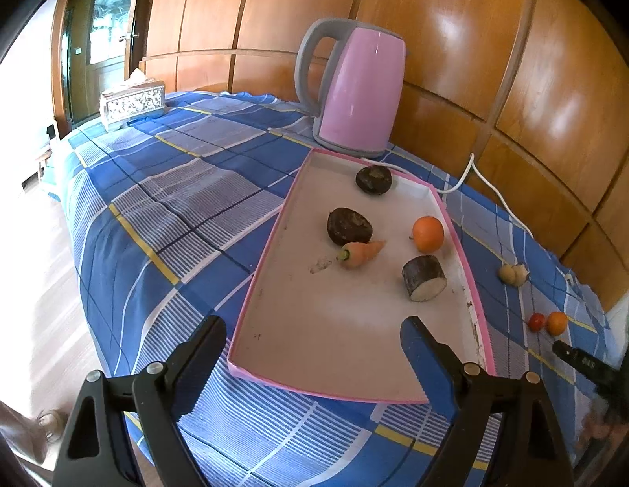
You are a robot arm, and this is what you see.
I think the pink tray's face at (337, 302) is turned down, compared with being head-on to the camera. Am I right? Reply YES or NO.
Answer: NO
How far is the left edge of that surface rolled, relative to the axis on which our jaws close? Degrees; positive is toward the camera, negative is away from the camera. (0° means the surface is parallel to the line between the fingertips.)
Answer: 10
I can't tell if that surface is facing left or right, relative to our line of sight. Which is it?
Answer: Right
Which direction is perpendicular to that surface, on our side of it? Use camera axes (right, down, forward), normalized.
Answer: [0.19, -0.69, -0.70]
